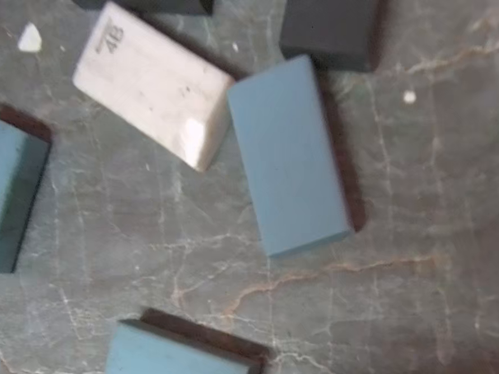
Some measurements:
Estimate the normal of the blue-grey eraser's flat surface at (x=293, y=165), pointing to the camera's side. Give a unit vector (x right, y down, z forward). x=-0.41, y=-0.26, z=-0.88
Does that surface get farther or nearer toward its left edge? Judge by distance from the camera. Farther.
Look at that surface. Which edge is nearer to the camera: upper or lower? Lower.
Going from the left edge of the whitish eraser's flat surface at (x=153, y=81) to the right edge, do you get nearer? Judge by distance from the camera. Yep.
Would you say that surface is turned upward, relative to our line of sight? Yep.
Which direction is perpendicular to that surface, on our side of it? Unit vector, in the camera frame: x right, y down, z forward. x=-0.40, y=-0.25, z=-0.88
